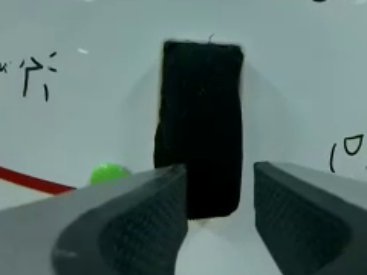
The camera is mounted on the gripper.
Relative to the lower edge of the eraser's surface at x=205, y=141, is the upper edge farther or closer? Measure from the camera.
closer
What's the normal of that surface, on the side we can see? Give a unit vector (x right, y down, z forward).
x=0.06, y=0.17, z=-0.98
